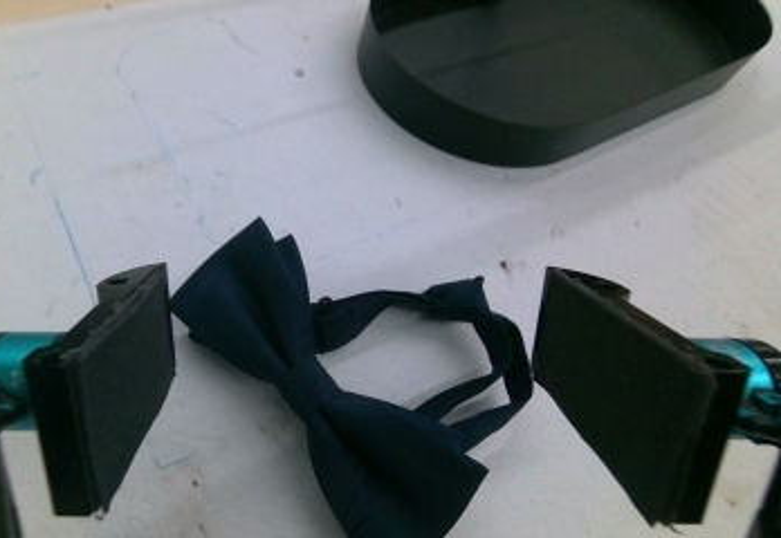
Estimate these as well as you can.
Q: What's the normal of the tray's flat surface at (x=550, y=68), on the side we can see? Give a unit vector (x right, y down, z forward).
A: x=0.27, y=-0.50, z=-0.82
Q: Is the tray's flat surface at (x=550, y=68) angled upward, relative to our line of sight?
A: yes
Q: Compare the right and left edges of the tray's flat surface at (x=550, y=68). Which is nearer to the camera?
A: left
